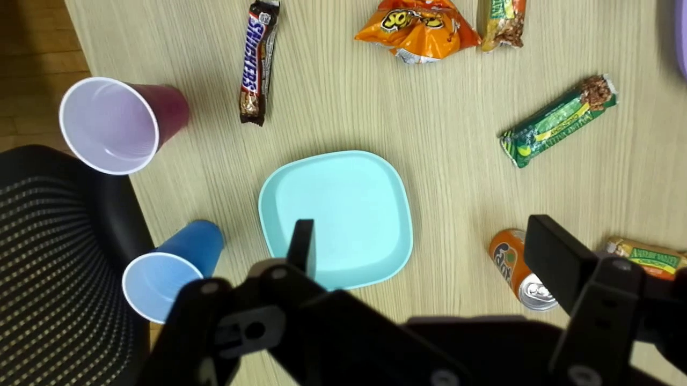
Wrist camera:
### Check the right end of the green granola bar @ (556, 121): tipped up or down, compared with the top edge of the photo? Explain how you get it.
Ends: right (613, 82); left (507, 155)
Result: Up

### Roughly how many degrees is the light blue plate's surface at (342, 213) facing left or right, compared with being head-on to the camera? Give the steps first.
Normal (right, down, forward): (-0.04, 0.34, -0.94)
Result: Left by 3°

